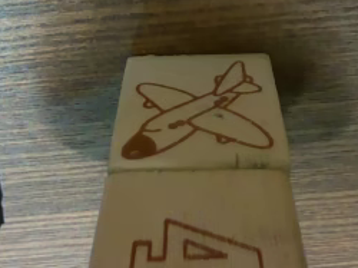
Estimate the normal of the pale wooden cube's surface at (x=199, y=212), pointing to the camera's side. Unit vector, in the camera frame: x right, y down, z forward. (-0.02, -0.73, -0.69)
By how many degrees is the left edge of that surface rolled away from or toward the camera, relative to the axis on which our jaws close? 1° toward.
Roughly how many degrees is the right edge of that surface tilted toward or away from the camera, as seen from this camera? 0°.
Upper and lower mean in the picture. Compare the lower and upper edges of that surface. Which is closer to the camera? Lower.
